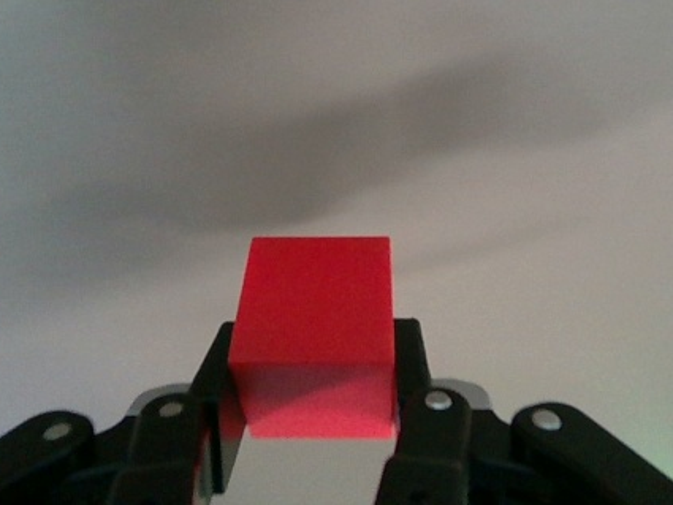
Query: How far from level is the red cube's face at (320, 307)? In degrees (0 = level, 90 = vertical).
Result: 90°
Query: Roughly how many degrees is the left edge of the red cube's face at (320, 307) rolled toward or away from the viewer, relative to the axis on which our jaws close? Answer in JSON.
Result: {"direction": "away", "degrees": 1}
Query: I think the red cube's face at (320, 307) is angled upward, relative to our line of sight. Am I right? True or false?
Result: True
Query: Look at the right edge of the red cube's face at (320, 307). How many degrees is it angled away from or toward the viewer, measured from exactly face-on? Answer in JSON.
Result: {"direction": "toward", "degrees": 5}
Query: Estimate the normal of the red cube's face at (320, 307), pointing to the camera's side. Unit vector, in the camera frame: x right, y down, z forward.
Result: (-0.05, -0.63, -0.77)
